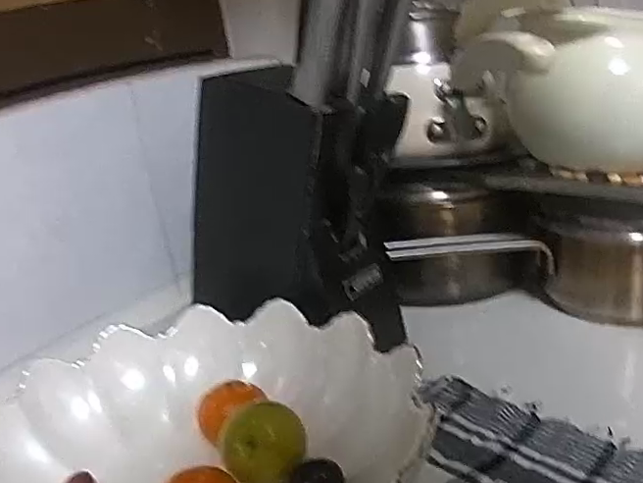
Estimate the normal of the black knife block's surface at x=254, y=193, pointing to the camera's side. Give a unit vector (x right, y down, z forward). (-0.61, 0.28, -0.74)
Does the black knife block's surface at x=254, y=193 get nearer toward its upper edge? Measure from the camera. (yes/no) yes
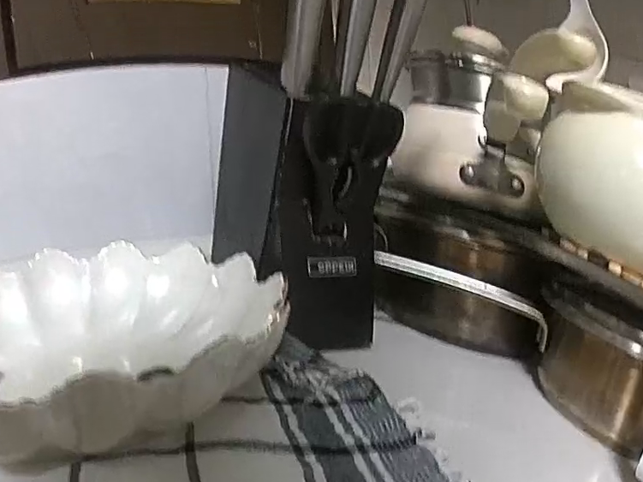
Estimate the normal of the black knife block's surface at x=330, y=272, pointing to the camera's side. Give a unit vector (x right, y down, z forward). (0.48, 0.07, -0.87)
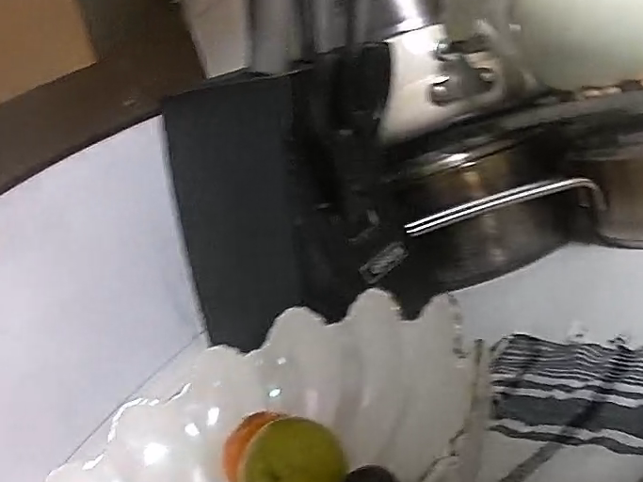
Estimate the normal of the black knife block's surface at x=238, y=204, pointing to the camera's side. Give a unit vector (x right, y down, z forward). (-0.60, 0.36, -0.71)
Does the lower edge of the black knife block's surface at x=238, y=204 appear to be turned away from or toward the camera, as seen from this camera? away
